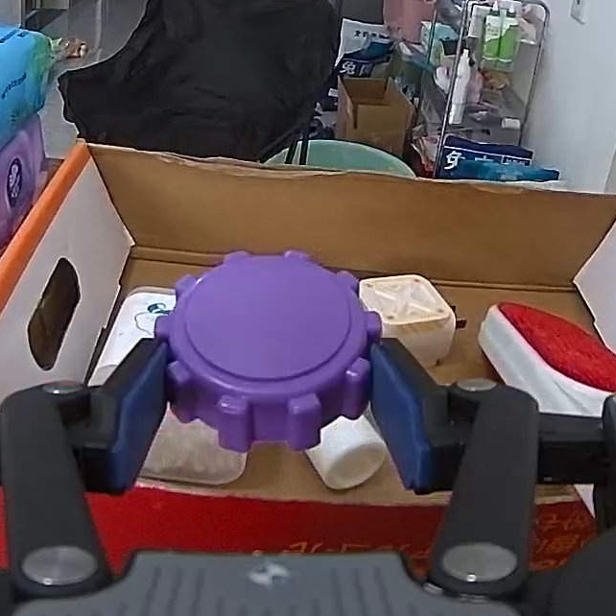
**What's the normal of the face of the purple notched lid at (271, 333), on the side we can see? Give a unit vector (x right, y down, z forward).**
[0.04, -0.68, -0.73]

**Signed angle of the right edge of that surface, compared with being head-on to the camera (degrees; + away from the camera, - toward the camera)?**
0

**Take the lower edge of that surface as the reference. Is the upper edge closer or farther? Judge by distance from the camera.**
Farther

